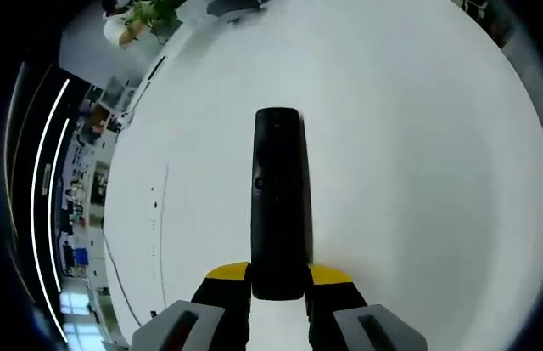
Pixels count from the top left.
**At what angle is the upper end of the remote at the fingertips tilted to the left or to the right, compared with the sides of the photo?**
Left by 1°.

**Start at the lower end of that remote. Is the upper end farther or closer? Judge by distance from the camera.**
Farther.

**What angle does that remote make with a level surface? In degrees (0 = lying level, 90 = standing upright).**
2°.

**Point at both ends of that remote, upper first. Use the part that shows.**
(276, 108) and (280, 300)

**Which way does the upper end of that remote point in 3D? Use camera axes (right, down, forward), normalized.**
x=-0.01, y=-0.96, z=0.29

